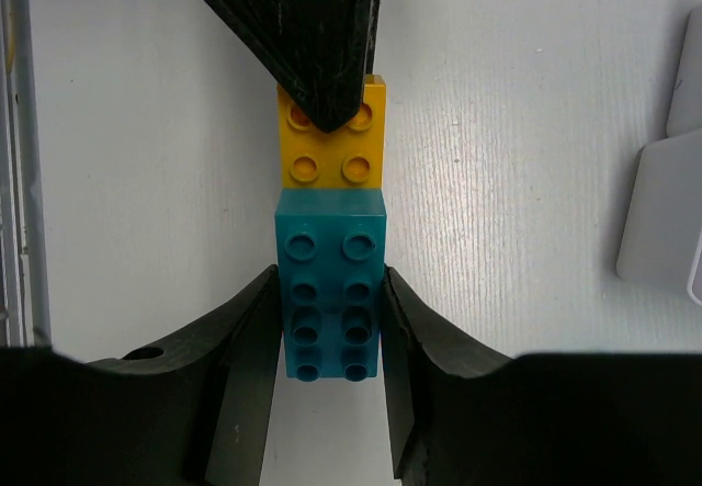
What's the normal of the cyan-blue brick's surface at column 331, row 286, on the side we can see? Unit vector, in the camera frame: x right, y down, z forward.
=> [-0.01, 0.46, -0.89]
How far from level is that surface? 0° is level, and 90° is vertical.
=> 25°
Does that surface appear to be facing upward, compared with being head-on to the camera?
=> No
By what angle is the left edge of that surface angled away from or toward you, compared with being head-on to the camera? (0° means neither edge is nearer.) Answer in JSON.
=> {"direction": "away", "degrees": 3}
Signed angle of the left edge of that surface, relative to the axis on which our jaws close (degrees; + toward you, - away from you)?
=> 0
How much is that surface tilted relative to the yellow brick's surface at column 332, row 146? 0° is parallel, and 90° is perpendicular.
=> 3°
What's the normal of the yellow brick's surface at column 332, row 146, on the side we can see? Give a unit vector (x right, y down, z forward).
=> [-0.02, 0.50, -0.87]
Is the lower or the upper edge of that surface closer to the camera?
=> Upper
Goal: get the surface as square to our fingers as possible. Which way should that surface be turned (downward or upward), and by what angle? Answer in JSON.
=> {"turn": "down", "degrees": 23}
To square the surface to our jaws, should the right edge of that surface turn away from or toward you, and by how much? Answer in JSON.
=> {"turn": "away", "degrees": 1}
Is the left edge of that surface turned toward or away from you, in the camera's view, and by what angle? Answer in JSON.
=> {"direction": "away", "degrees": 4}
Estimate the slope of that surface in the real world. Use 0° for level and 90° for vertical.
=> 28°
